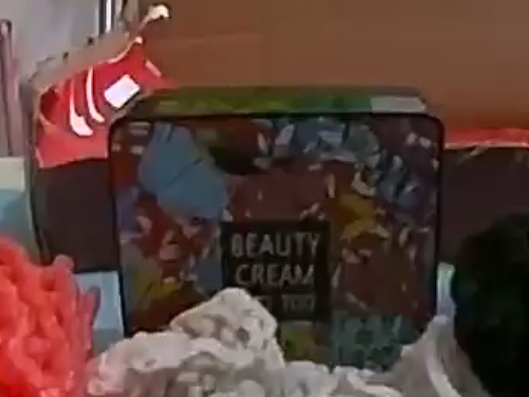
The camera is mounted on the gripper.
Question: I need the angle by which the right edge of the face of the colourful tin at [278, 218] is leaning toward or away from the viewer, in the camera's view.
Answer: toward the viewer by 3°

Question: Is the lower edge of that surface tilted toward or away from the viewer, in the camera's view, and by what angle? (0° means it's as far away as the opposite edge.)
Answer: away from the viewer by 15°

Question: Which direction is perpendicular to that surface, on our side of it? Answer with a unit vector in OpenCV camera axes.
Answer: (-0.06, 0.23, -0.97)

